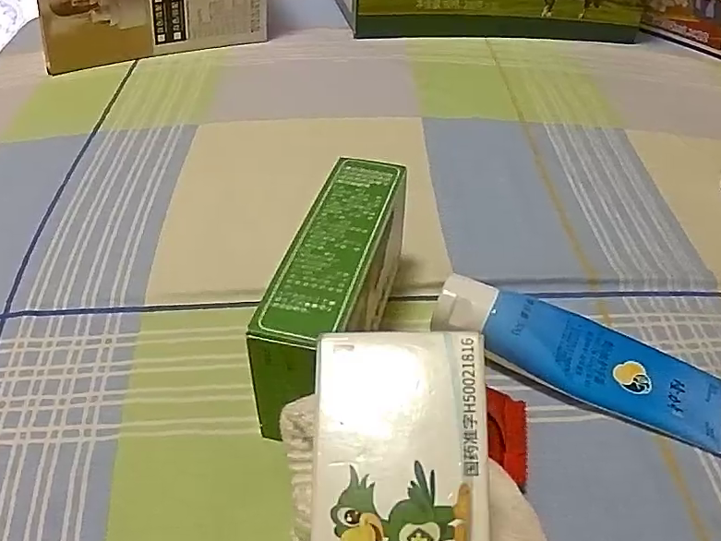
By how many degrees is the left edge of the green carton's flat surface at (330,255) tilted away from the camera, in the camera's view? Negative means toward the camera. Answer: -1
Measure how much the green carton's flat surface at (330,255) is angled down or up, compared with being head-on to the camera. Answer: 51 degrees up
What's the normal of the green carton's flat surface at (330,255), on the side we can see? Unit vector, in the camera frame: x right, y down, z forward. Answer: x=0.04, y=-0.76, z=-0.65
